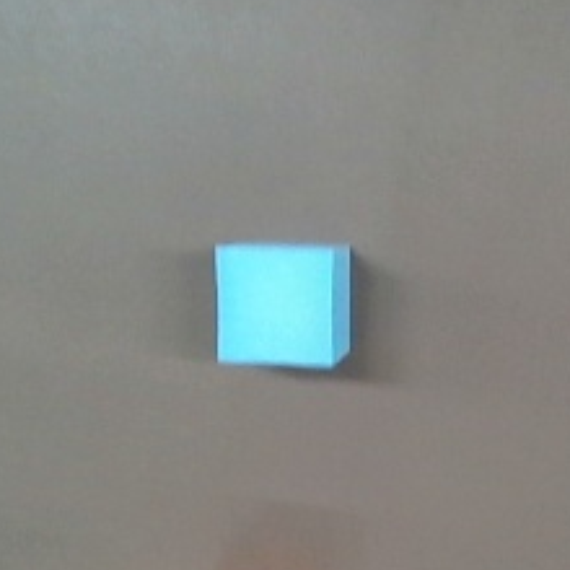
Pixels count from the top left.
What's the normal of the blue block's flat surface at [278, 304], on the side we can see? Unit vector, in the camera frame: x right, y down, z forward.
(-0.19, 0.08, -0.98)
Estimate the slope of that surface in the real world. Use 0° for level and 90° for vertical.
1 deg
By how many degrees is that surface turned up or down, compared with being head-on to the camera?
Down by 6 deg
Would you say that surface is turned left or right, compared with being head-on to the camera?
Left
